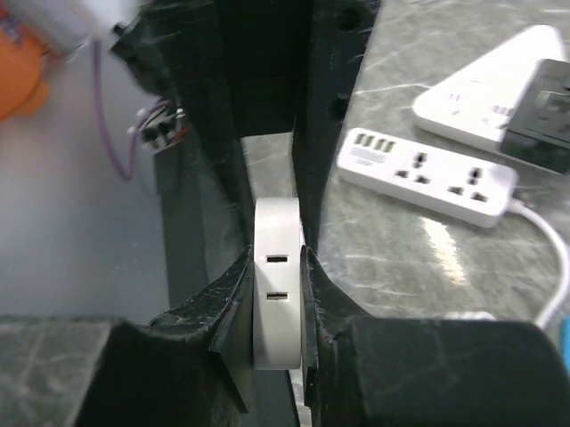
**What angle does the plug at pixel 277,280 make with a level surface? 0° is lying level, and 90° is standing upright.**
7°

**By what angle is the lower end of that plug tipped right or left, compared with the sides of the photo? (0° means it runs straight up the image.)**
0°

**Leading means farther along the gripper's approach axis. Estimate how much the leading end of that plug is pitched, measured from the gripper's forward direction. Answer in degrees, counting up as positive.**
25

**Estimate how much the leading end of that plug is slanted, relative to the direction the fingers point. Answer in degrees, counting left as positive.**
1

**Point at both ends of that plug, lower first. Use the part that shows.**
277,369 and 278,197

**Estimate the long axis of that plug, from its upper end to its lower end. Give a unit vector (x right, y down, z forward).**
(0.00, 0.97, -0.25)

